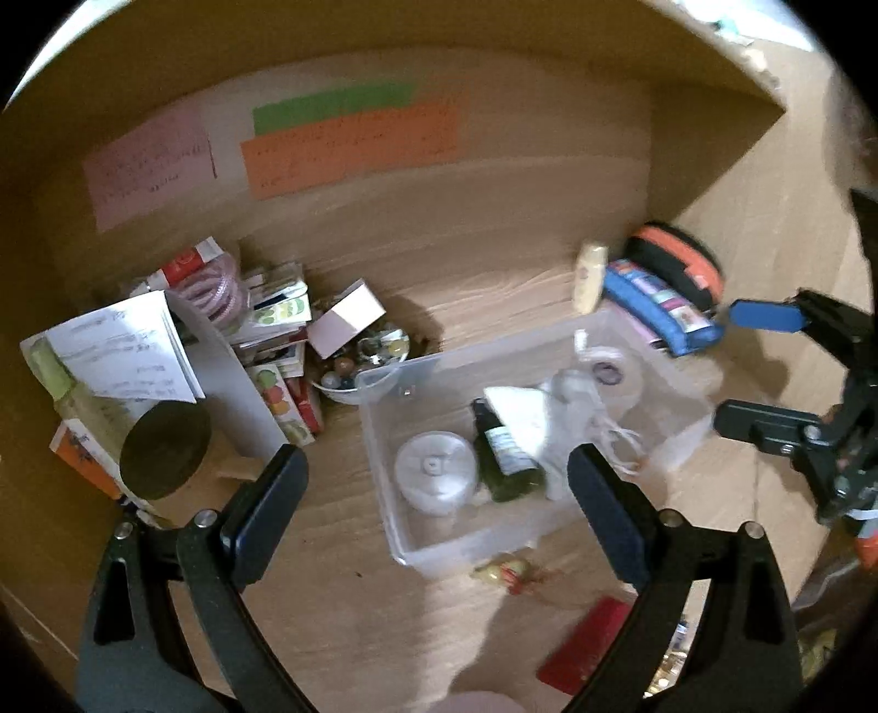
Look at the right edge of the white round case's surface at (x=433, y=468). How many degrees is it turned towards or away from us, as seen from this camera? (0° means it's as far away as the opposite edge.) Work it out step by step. Normal (right, down, forward): x=-0.08, y=-0.72, z=-0.69
Result: 6 degrees towards us
